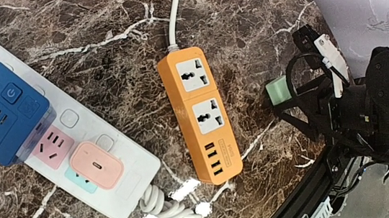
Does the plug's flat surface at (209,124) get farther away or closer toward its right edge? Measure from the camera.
Farther away
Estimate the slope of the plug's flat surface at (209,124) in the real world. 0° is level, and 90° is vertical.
0°
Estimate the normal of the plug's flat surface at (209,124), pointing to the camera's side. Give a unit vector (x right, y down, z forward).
x=0.45, y=-0.15, z=-0.88
